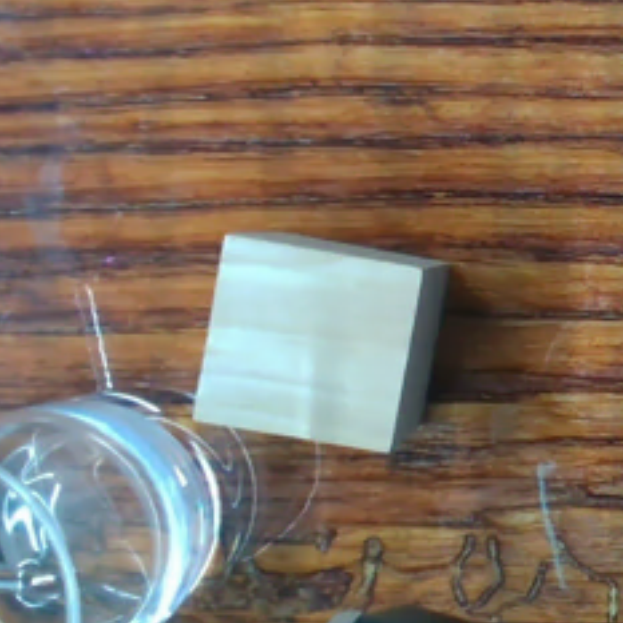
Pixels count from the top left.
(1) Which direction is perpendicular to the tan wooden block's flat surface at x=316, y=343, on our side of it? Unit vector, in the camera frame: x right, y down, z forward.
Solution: x=-0.25, y=0.03, z=-0.97
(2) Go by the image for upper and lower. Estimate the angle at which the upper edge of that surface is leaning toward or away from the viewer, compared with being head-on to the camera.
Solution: toward by 3 degrees
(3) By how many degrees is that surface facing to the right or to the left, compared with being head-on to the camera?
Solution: left by 14 degrees
